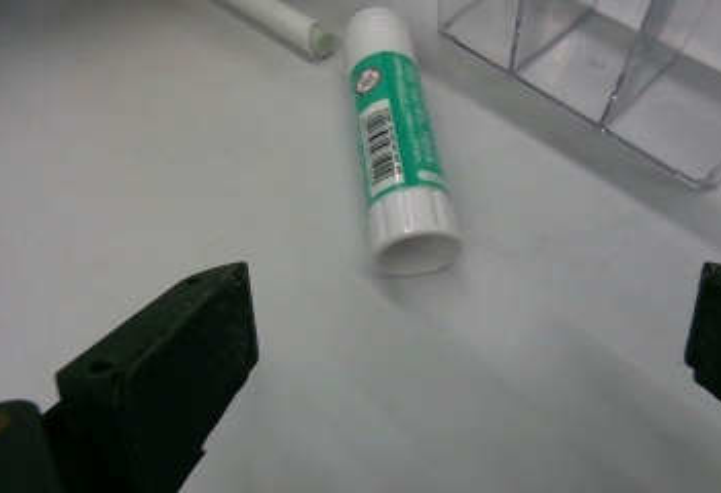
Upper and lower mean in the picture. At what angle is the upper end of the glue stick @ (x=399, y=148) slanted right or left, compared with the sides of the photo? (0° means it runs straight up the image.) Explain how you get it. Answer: Ends: upper (x=375, y=7); lower (x=420, y=273)
Result: Left by 10 degrees
